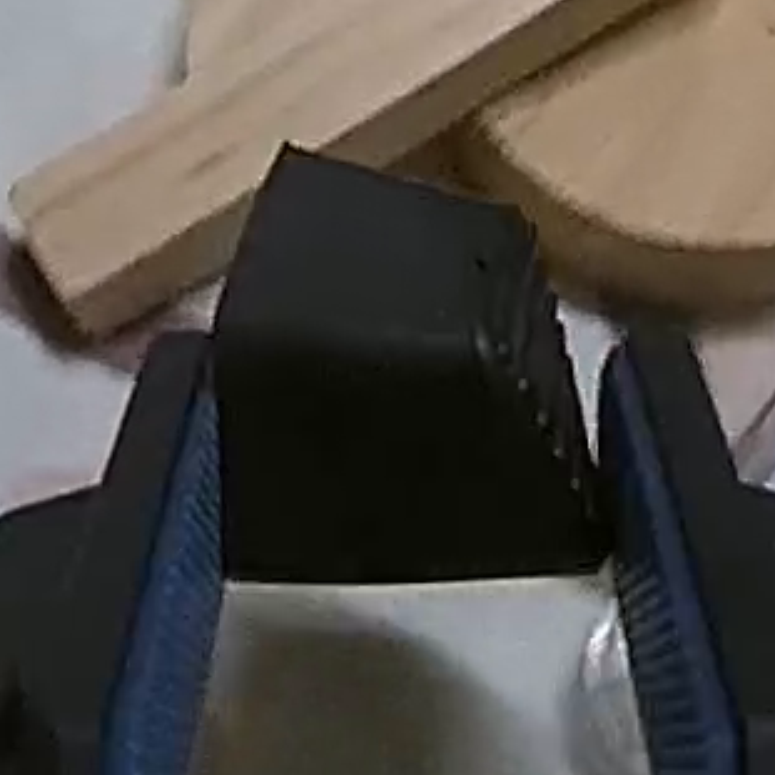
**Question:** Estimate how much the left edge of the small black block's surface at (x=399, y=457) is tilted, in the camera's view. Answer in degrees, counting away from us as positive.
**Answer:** 4

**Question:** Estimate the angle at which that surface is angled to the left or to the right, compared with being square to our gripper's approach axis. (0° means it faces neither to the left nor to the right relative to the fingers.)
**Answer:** left by 4°

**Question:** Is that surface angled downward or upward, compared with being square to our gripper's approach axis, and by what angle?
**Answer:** down by 5°

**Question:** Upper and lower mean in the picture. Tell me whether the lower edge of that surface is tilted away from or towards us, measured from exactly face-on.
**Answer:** away

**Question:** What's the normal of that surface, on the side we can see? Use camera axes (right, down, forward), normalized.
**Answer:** x=-0.06, y=0.58, z=-0.82

